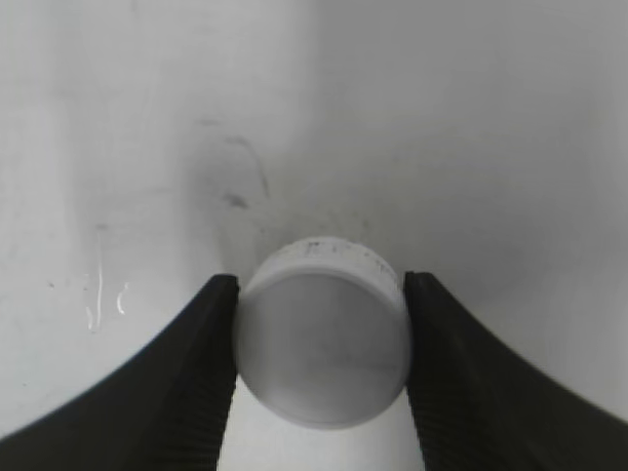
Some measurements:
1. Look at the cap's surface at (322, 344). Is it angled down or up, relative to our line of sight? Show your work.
Normal (right, down, forward): [-0.13, 0.21, -0.97]
Result: down
